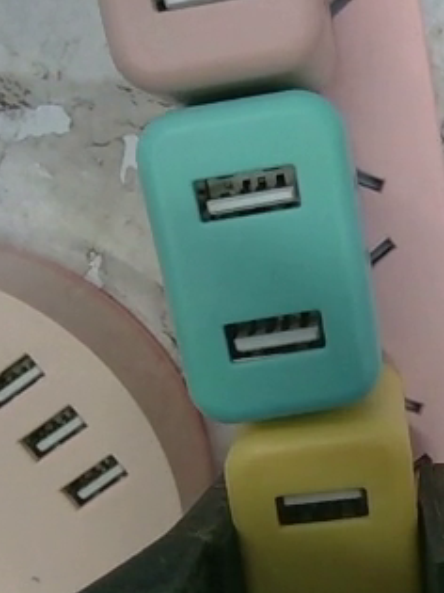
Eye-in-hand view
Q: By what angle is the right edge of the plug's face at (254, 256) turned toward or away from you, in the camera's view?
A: 6° toward
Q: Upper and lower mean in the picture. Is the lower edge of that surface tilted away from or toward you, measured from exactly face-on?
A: Away
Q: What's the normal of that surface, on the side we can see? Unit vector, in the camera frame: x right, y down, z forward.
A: (-0.13, 0.19, -0.97)
